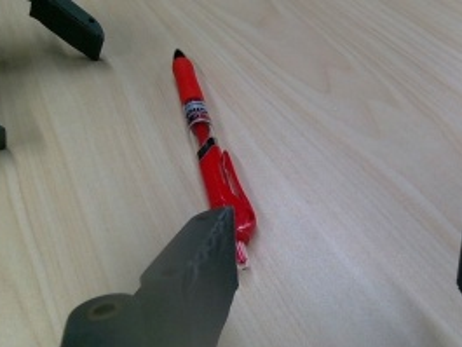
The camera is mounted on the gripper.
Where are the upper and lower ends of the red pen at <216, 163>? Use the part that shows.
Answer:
<170, 52> and <257, 262>
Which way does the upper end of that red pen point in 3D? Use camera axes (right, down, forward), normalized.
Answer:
(-0.29, -0.70, 0.65)
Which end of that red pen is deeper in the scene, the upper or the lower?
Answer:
the upper end
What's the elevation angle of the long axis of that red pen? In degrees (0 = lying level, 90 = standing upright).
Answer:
2 deg
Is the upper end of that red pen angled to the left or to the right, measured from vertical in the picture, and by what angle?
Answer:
23 deg to the left
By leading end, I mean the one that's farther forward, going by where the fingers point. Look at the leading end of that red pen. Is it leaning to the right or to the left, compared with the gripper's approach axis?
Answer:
to the left
